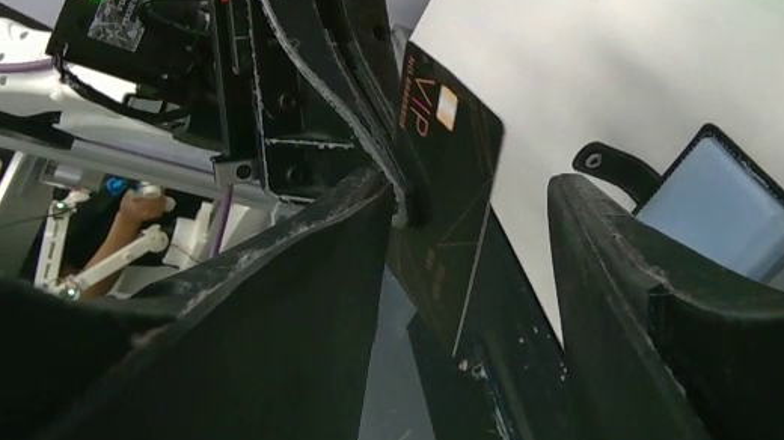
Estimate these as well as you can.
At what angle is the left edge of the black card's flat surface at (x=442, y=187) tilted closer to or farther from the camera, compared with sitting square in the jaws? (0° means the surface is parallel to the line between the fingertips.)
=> 55 degrees farther from the camera.
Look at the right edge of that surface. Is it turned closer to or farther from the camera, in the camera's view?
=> Closer to the camera.
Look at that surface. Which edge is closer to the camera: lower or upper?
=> The upper edge.
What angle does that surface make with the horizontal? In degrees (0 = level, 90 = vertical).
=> 25 degrees.
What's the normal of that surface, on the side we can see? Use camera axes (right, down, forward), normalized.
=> (-0.89, 0.19, -0.42)
